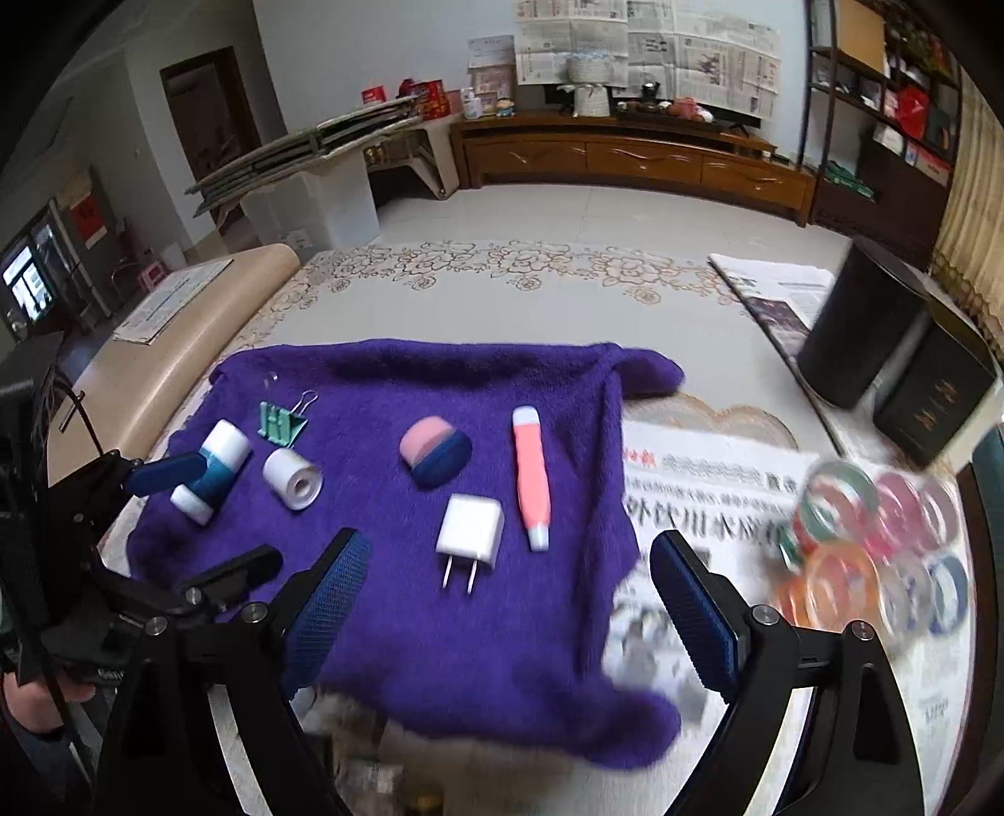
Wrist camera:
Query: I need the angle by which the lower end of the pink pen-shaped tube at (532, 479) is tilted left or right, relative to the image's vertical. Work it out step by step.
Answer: Ends: lower (539, 551); upper (525, 406)
Result: 6 degrees right
